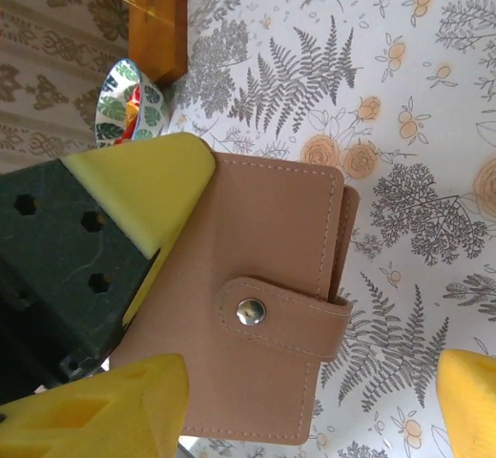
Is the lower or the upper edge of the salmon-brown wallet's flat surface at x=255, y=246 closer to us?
Upper.
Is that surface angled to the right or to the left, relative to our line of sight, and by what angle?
Left by 7 degrees.
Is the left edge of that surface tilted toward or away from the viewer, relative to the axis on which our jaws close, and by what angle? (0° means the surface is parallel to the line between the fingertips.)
Toward by 1 degree.
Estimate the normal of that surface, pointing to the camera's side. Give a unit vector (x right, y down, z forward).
(-0.14, 0.11, -0.98)
